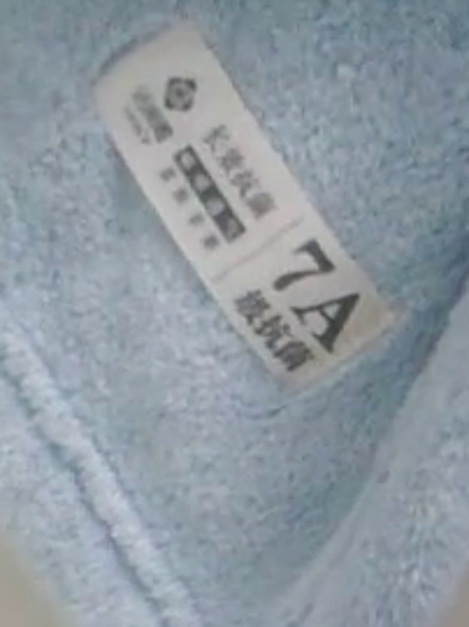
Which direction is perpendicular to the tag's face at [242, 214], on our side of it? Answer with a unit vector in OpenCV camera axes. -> (-0.20, -0.12, -0.97)
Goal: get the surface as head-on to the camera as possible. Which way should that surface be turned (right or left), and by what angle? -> turn it right by 11 degrees
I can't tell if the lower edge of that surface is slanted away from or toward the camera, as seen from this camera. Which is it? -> toward
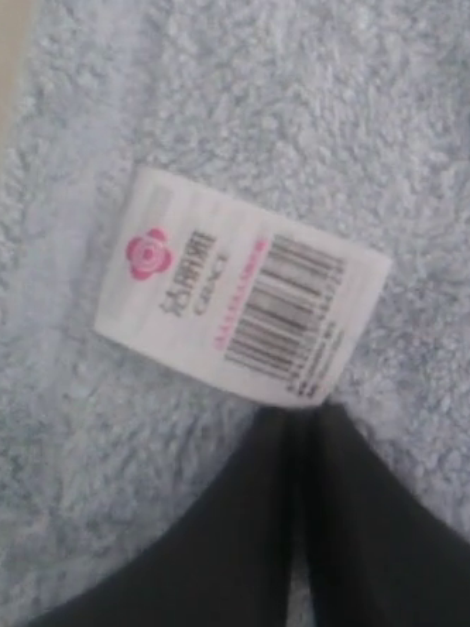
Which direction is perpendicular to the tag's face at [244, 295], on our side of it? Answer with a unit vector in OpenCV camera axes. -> (0.00, -0.02, -1.00)
